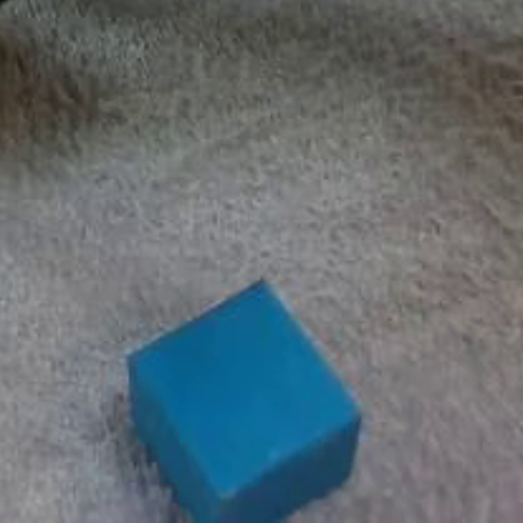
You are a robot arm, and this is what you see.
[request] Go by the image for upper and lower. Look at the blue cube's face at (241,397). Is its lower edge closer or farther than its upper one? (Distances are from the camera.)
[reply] closer
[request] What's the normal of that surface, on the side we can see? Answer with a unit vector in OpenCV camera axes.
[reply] x=-0.01, y=-0.40, z=-0.92
